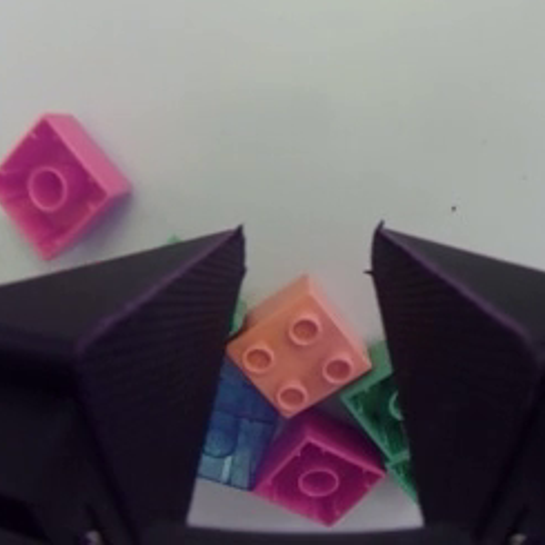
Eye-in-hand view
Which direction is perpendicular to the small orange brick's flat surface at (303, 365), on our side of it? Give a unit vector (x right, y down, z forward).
[-0.08, 0.21, -0.97]
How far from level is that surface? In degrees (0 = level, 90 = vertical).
5 degrees.
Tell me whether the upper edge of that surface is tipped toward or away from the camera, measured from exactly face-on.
Toward.
